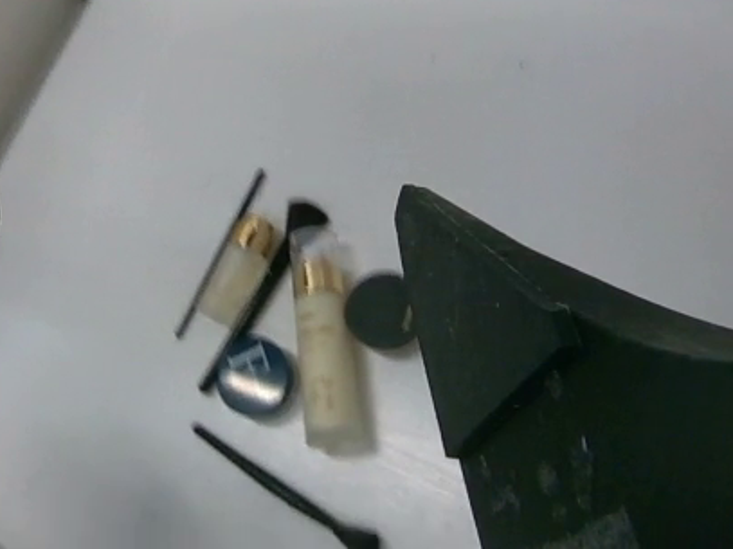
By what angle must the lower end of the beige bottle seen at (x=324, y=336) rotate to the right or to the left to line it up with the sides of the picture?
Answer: turn it left by 6°
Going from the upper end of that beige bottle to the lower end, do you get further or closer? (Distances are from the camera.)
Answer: closer
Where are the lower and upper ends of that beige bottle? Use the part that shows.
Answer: (x=336, y=454) and (x=313, y=228)
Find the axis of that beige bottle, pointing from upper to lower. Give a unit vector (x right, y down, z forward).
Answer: (0.12, 0.92, -0.38)
